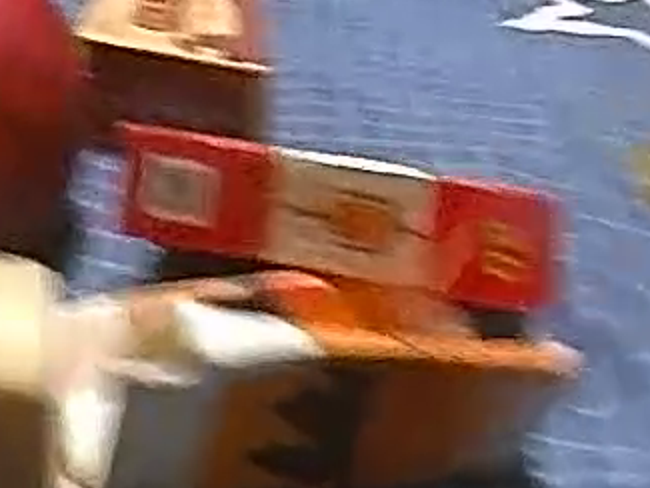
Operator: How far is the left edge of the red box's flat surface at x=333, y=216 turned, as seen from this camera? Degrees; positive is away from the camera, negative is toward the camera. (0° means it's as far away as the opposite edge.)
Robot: 2
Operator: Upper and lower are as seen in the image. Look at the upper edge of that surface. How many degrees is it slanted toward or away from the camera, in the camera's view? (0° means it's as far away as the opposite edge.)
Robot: 2° away from the camera
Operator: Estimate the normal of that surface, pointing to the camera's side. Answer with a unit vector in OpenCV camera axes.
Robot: x=-0.05, y=-0.01, z=-1.00
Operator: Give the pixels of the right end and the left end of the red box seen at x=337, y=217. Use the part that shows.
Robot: x=560, y=262 and x=110, y=183
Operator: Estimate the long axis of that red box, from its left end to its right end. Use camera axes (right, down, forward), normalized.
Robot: x=0.99, y=0.14, z=-0.05
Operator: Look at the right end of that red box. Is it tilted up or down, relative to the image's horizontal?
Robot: down
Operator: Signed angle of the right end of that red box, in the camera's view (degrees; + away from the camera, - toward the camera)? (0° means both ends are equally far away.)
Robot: -2
